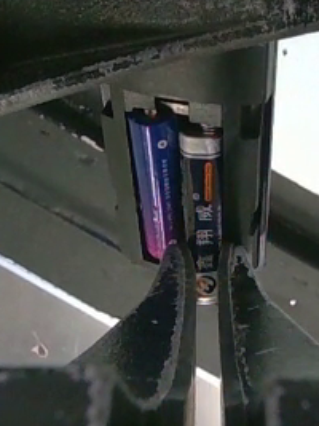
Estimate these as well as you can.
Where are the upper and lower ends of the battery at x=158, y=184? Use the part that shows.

x=151, y=109 and x=165, y=260

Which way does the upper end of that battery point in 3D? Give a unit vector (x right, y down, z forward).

(-0.07, -0.78, -0.63)

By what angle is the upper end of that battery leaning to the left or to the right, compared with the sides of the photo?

Left by 5°.

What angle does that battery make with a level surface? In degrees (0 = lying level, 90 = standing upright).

8°.

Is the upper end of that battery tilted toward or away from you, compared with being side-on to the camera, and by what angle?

Toward by 37°.

